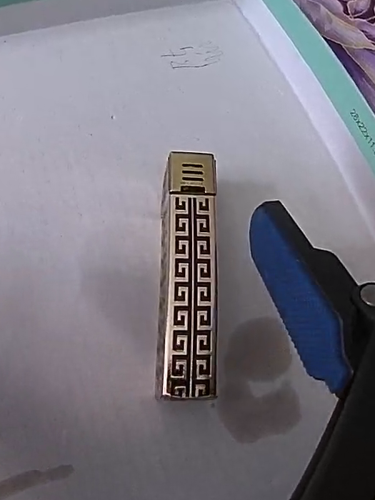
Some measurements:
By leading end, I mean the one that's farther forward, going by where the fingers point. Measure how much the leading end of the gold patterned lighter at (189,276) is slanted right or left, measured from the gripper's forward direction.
right by 6°
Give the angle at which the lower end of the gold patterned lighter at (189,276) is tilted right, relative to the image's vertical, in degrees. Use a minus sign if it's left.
0
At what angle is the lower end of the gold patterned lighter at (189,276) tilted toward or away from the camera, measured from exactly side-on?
toward by 16°
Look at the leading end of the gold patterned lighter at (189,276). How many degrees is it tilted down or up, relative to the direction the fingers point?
up by 36°
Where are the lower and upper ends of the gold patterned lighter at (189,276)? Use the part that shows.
(185,398) and (187,151)
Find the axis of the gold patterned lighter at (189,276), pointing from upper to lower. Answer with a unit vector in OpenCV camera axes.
(0.02, 0.95, -0.32)
